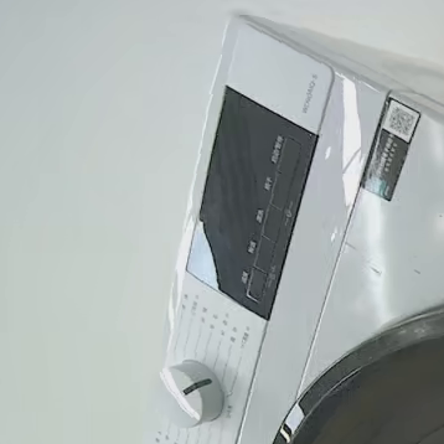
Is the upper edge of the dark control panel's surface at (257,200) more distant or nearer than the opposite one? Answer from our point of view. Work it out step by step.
Normal (right, down, forward): (-0.69, 0.14, -0.71)
Result: nearer
